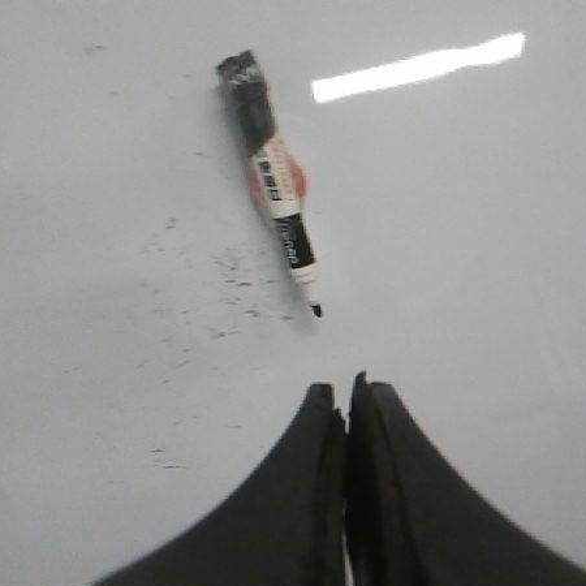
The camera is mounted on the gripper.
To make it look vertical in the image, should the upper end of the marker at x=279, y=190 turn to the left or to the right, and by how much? turn it to the right by 17 degrees
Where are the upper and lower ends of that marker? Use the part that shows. x=236, y=53 and x=318, y=317
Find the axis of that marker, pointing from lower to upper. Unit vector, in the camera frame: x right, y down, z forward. (-0.29, -0.92, -0.27)
